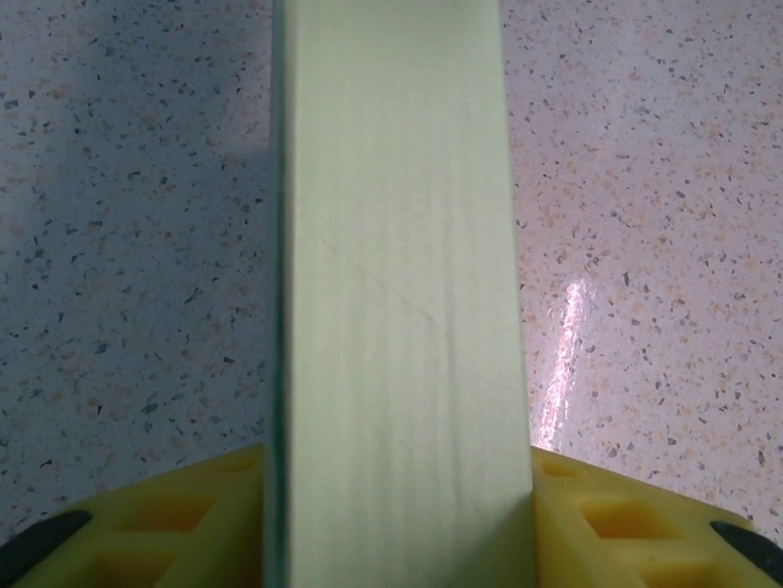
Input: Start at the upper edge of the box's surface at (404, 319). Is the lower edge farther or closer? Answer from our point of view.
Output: Closer.
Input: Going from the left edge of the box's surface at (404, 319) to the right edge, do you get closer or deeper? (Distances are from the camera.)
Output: Deeper.
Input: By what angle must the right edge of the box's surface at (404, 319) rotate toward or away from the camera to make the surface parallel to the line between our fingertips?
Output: Turn it toward the camera by 15°.
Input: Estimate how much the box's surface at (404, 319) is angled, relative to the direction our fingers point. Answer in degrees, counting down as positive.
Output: -38
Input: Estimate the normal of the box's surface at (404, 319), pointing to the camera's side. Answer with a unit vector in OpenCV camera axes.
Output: x=0.24, y=-0.19, z=-0.95
